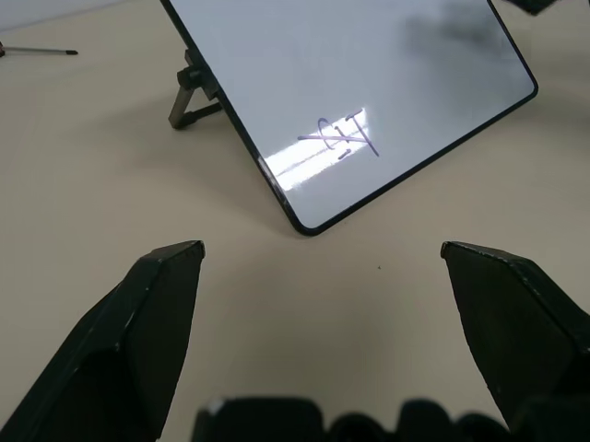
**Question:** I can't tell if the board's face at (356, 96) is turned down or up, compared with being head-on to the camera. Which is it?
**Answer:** Up.

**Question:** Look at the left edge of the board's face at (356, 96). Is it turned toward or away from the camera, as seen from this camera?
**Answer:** Toward.

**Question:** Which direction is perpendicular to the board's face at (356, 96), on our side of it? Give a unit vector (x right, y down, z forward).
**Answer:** [0.36, -0.18, -0.92]

